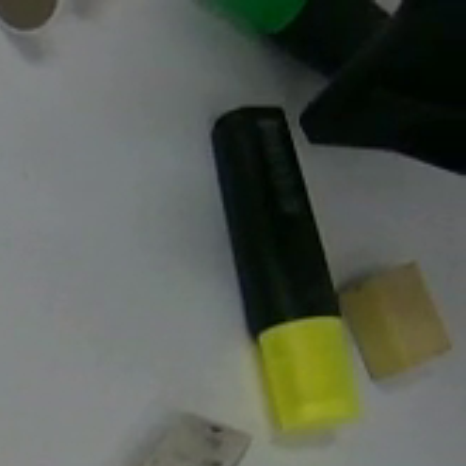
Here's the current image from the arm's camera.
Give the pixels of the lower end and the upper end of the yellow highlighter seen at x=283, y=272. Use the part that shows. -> x=322, y=430 and x=243, y=106
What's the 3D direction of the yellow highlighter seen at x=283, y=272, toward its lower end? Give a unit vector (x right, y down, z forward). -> x=0.28, y=0.91, z=-0.32
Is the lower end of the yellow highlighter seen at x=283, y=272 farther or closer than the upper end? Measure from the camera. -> Closer
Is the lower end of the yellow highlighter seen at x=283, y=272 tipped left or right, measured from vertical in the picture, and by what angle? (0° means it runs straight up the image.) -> 14 degrees right
